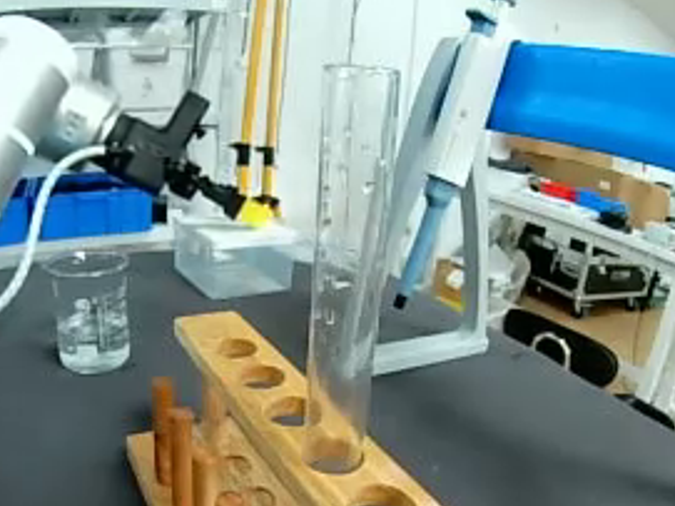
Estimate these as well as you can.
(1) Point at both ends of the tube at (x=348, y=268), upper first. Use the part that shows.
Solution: (x=358, y=66) and (x=332, y=471)
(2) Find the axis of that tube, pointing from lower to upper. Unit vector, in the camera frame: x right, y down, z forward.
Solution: [0.05, -0.96, -0.29]
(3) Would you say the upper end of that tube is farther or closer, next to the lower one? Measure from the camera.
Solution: Closer
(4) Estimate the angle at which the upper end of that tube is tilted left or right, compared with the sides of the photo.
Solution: Right by 4°
